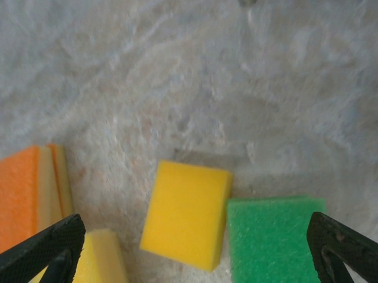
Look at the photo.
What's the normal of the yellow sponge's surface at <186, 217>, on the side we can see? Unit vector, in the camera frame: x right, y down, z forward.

[-0.37, -0.25, -0.90]

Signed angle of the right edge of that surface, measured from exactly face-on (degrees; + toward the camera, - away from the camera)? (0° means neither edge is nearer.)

22

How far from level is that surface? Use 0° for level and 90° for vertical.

0 degrees

